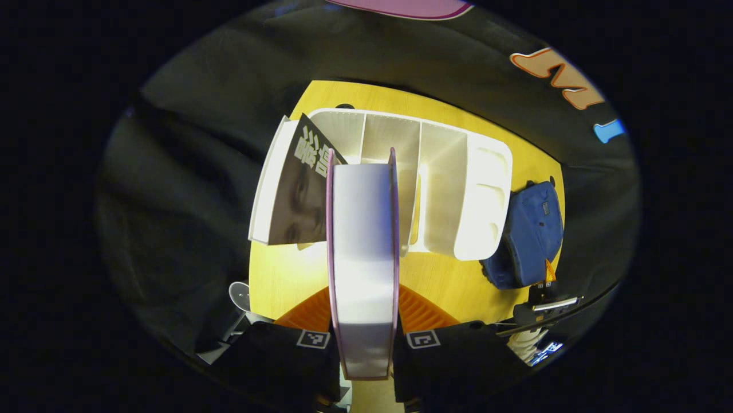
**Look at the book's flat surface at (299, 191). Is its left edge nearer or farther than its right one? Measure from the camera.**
Nearer

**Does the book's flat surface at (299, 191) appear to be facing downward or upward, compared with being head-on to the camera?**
Down

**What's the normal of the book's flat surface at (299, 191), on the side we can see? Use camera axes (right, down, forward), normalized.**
[0.97, 0.13, -0.21]

